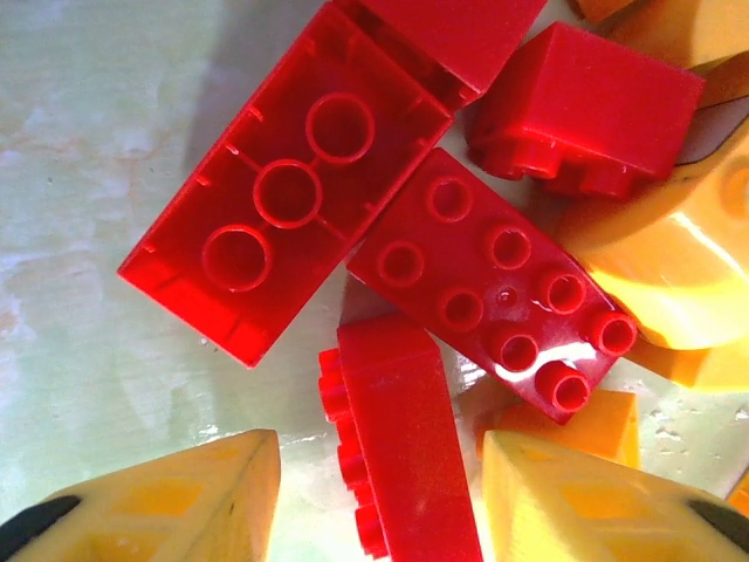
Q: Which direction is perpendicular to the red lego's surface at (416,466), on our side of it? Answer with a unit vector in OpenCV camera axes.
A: [0.08, 0.12, -0.99]
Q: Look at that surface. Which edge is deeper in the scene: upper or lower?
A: the lower edge
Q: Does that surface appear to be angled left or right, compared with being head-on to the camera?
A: right
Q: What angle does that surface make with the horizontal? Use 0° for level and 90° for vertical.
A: 4 degrees
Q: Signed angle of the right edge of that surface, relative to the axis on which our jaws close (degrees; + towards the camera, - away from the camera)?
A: -6
